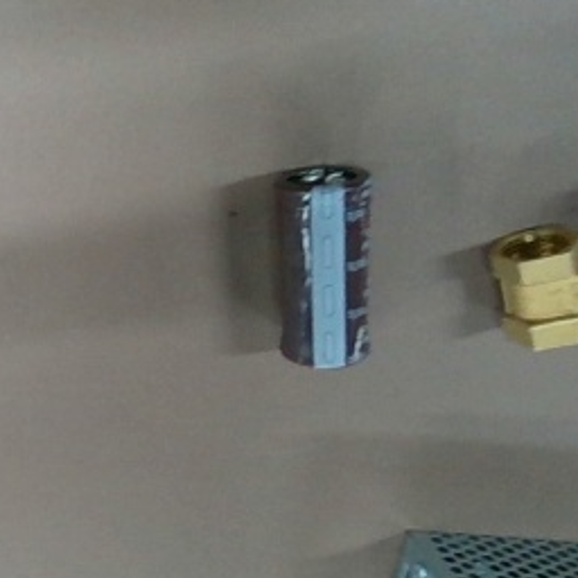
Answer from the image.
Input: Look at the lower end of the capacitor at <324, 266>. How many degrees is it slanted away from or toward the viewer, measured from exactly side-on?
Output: 20 degrees away
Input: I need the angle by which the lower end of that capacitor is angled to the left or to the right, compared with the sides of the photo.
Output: 0 degrees
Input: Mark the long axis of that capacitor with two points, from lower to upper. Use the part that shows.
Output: <324, 366> and <323, 165>
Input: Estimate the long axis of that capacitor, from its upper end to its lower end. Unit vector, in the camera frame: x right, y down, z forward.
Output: (0.02, 0.93, 0.35)
